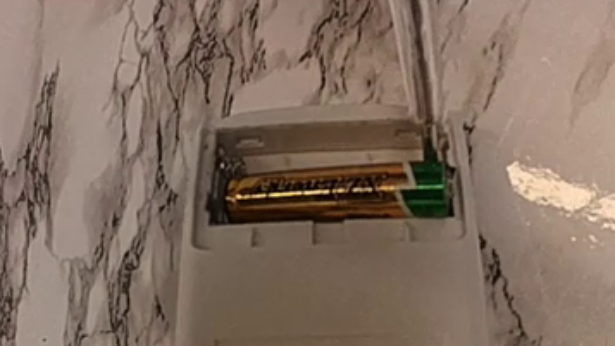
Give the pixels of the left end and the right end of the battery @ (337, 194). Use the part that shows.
(225, 202) and (449, 189)
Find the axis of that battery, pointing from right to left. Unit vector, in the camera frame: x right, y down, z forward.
[-0.97, 0.07, 0.23]
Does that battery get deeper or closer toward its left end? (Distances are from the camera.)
deeper
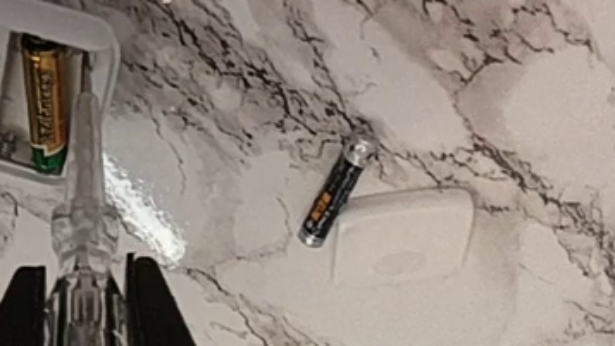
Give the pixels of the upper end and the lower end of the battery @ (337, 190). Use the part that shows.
(366, 135) and (305, 244)
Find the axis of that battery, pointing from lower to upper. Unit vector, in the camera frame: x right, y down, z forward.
[0.44, -0.82, -0.36]
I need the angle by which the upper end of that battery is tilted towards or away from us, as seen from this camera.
21 degrees towards
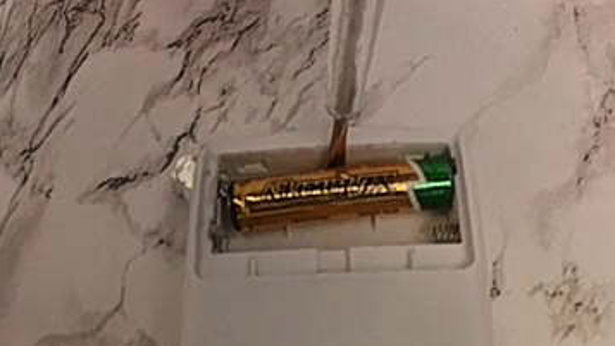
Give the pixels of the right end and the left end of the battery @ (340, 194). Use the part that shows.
(457, 180) and (224, 212)
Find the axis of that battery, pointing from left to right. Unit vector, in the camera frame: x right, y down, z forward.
[0.99, -0.14, -0.02]
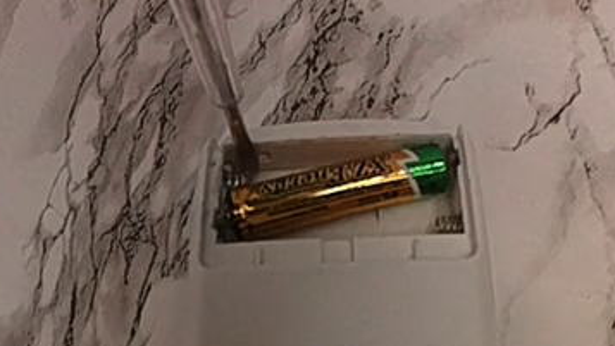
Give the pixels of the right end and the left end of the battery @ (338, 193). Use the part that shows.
(458, 165) and (218, 224)
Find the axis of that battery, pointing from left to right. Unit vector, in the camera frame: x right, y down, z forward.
[0.97, -0.25, 0.05]
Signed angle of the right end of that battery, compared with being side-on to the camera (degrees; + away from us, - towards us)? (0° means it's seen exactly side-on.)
5
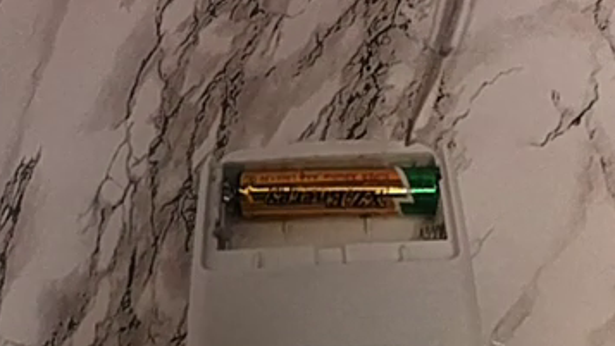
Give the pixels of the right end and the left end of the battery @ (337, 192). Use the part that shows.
(438, 190) and (236, 198)
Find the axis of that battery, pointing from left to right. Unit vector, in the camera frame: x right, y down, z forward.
[0.99, -0.05, -0.11]
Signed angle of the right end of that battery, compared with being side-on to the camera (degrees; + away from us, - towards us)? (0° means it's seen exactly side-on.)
-3
